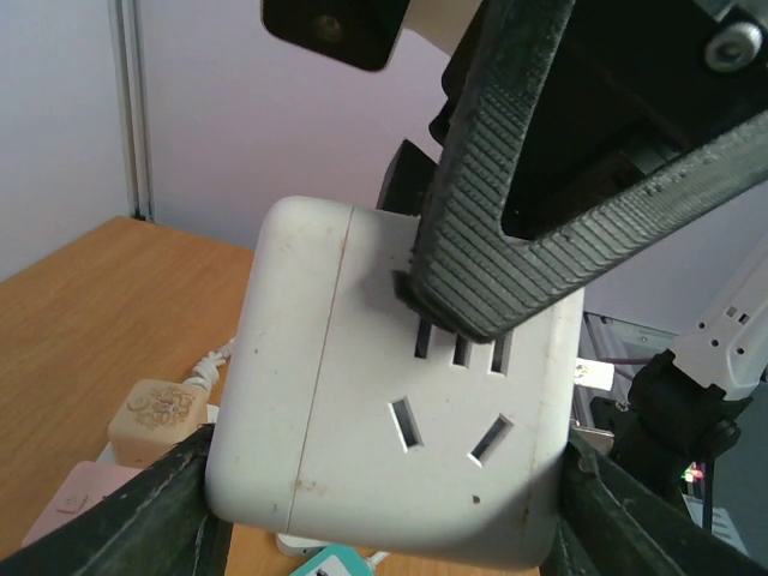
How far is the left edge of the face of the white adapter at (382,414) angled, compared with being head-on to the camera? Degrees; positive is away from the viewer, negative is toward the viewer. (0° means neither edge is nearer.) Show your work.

Normal (right, down, forward): [0.05, -0.16, -0.99]
Result: -3

